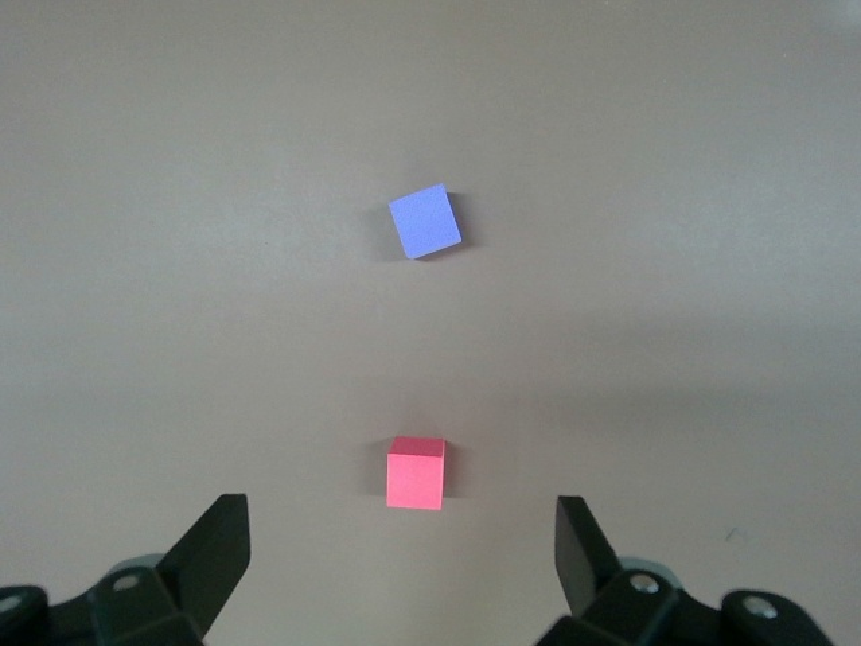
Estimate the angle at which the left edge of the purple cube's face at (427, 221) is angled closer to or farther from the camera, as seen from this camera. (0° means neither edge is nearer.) 3° farther
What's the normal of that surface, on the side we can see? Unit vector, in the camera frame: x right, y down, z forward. (-0.04, 0.13, -0.99)
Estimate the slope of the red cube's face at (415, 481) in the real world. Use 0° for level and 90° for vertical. 0°
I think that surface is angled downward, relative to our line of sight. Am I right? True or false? true
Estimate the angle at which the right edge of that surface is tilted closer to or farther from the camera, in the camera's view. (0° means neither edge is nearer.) 5° closer
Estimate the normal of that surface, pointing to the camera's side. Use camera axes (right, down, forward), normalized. (-0.06, 0.11, -0.99)
